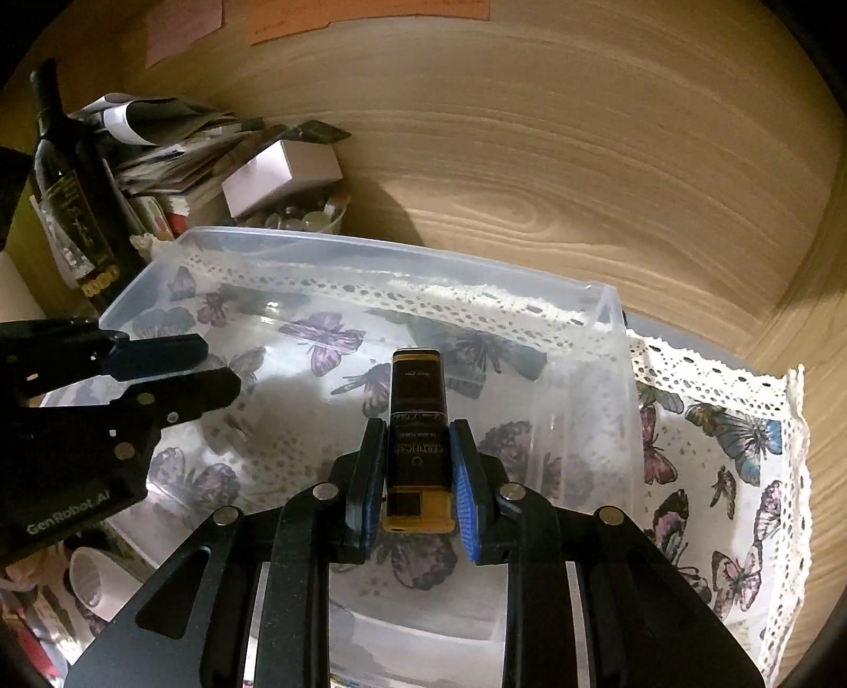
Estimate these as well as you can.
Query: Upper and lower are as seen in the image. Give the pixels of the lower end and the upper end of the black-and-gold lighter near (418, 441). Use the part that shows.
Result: (419, 533) and (416, 348)
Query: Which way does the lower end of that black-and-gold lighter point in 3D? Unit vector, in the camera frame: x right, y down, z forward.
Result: (0.02, 0.73, -0.68)
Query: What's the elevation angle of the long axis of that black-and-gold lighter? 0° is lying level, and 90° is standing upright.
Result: 3°
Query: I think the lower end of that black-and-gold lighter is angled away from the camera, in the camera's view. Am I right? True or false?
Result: false
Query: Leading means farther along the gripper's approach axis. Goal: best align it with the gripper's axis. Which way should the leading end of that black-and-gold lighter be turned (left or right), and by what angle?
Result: 0°
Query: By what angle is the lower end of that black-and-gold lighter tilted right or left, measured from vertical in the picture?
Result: 1° right
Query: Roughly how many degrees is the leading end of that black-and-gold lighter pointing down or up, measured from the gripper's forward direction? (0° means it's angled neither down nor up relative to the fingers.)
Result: 33° up
